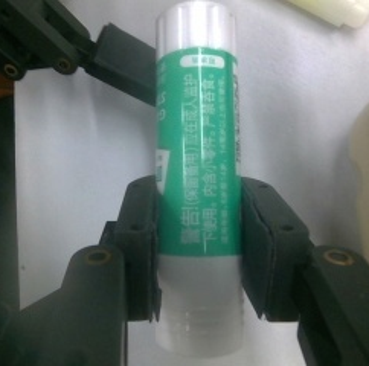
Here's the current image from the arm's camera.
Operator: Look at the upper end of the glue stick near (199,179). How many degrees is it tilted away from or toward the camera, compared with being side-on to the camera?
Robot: 2° toward
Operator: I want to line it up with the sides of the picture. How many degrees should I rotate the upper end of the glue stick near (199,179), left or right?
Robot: 0°
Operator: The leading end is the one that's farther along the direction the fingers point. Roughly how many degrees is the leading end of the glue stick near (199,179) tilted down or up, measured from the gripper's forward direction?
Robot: 74° up
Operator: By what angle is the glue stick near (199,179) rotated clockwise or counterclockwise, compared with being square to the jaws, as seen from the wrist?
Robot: 1° counterclockwise
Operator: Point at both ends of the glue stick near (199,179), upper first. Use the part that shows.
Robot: (197,1) and (200,356)
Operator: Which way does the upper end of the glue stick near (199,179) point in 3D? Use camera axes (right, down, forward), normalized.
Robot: x=-0.01, y=-1.00, z=-0.03
